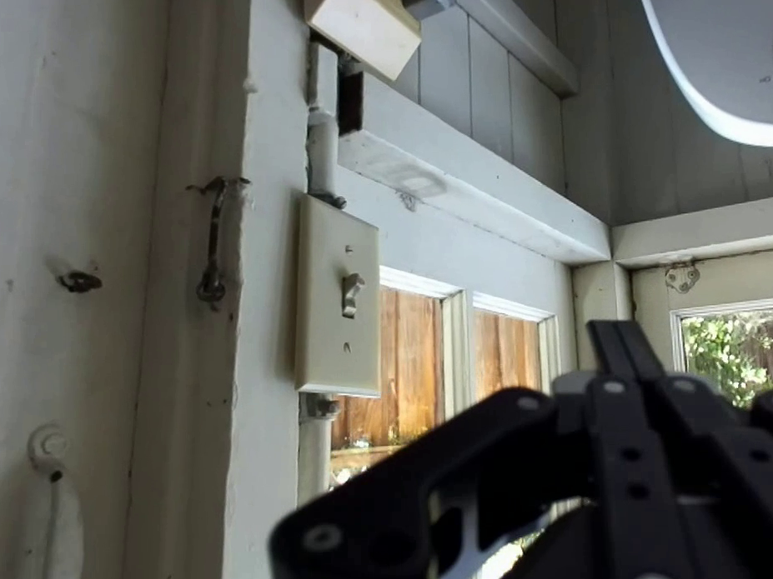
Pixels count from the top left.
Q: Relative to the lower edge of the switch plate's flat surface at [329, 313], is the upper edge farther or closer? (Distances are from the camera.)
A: farther
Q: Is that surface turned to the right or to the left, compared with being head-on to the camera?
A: right
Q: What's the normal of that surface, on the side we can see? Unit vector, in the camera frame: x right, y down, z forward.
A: [0.78, -0.16, -0.60]
